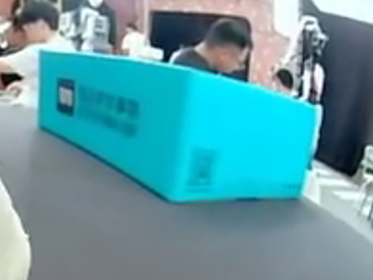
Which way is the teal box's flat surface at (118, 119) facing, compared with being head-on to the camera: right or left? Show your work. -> Normal (right, down, forward): x=-0.70, y=-0.03, z=-0.71
Result: Left.
